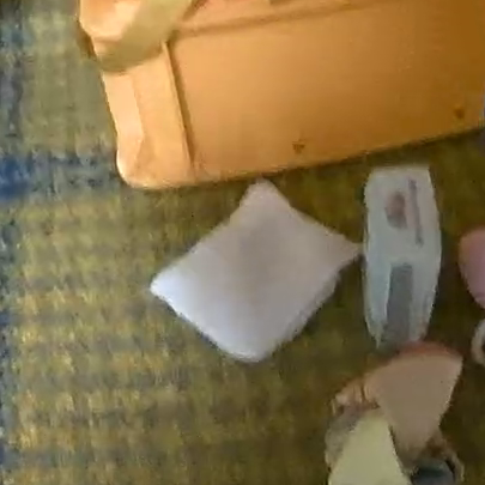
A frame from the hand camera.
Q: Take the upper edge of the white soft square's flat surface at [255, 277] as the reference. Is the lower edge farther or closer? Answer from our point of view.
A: Closer.
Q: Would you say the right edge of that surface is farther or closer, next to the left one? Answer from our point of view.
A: Closer.
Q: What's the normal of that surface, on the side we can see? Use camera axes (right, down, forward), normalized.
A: x=-0.18, y=-0.57, z=-0.80
